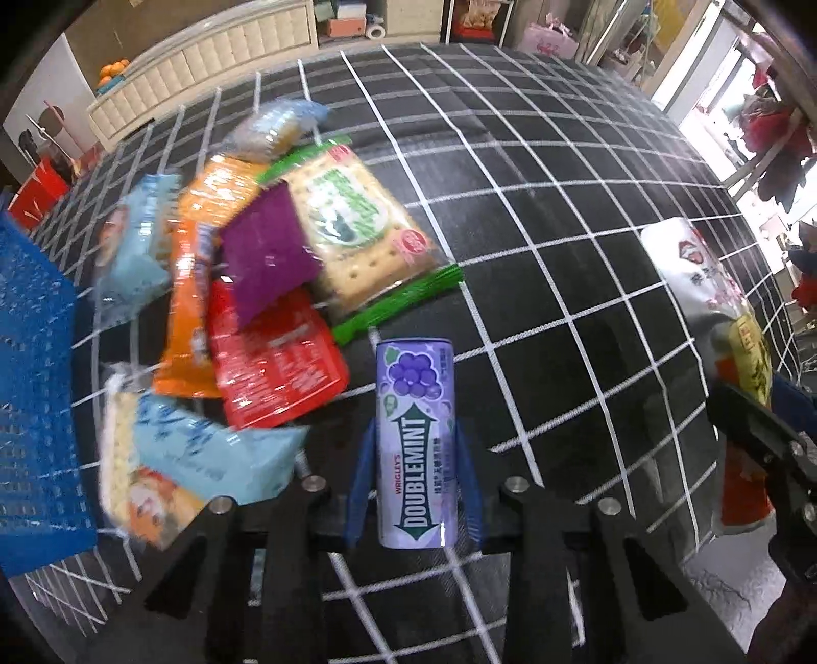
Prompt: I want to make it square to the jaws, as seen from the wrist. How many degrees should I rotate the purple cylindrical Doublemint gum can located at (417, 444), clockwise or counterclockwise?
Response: turn it clockwise by 3°

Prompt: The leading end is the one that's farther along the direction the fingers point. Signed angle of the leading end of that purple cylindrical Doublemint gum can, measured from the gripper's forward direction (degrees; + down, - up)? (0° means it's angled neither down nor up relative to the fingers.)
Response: -63

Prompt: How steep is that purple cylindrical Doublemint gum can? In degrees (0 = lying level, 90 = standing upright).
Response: 5°

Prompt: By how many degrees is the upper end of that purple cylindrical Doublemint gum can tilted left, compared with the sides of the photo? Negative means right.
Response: 2

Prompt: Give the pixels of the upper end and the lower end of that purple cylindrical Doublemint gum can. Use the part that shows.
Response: (414, 338) and (421, 549)

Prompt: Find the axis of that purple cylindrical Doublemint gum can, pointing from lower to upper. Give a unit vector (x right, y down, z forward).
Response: x=-0.03, y=-0.97, z=0.23

